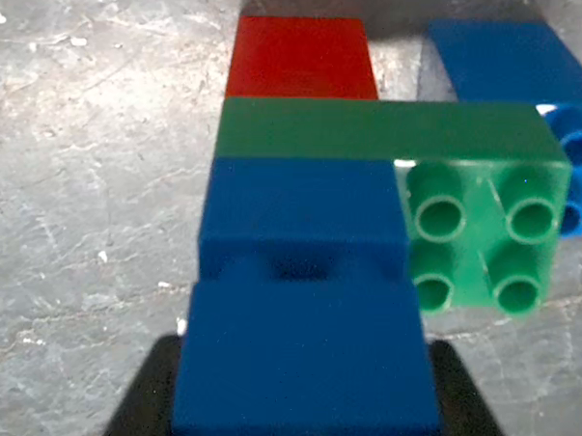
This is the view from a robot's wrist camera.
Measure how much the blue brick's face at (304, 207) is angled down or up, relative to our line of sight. Up by 50 degrees.
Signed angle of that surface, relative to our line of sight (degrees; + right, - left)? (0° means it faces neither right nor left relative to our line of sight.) 1
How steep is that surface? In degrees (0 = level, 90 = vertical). 89 degrees.
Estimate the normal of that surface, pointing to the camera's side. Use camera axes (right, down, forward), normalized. x=0.00, y=-0.76, z=-0.65
